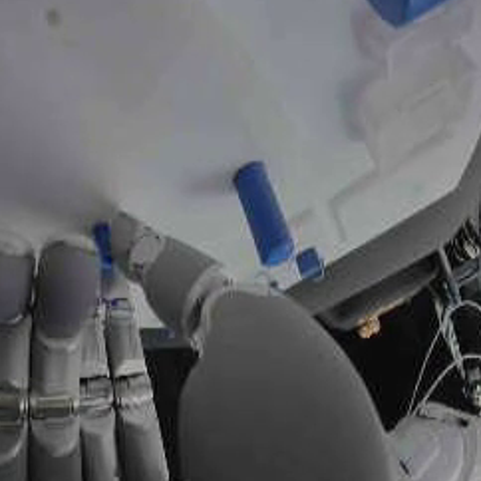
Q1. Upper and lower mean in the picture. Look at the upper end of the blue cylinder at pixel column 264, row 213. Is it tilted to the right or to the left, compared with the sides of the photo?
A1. to the left

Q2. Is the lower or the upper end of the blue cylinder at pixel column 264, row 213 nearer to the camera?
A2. the lower end

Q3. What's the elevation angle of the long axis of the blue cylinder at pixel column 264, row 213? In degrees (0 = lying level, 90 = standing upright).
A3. 87°

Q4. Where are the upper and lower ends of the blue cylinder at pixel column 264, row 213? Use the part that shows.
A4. column 245, row 164 and column 281, row 263

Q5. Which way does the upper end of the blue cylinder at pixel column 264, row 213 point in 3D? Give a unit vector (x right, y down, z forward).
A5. (-0.32, -0.84, 0.44)

